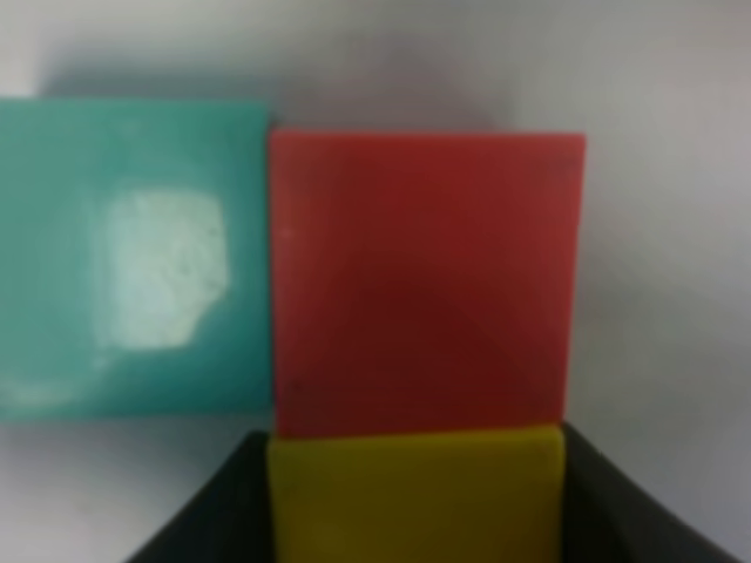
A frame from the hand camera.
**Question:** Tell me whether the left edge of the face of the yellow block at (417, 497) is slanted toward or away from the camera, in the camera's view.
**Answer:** Toward.

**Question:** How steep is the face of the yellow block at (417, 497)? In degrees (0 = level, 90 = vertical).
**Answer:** 4 degrees.

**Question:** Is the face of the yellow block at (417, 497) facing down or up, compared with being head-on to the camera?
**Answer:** Down.

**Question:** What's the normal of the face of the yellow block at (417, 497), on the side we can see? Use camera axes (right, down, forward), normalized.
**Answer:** [0.07, 0.17, -0.98]

